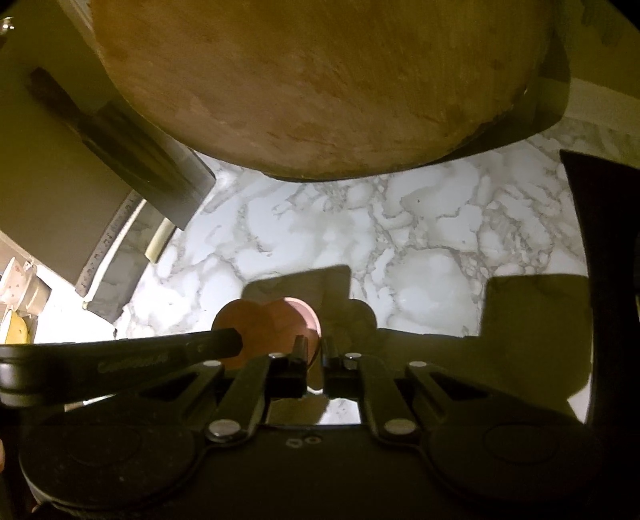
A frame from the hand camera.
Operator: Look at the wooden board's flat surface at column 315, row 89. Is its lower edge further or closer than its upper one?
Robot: further
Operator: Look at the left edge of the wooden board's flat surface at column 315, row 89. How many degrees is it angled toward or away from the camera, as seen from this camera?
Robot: away by 3 degrees
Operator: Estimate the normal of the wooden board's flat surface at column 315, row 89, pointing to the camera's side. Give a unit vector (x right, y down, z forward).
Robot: (-0.04, 0.86, -0.50)
